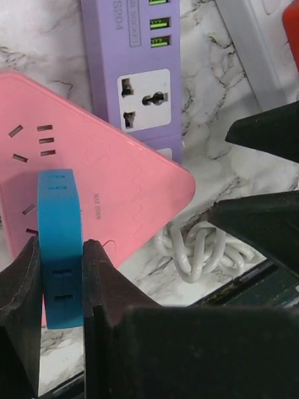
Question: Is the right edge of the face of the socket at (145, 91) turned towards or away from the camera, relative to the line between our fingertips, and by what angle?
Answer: away from the camera by 15°

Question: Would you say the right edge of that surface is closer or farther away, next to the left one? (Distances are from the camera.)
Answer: farther away

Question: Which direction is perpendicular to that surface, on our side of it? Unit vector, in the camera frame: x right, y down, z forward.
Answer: [0.44, 0.30, -0.85]

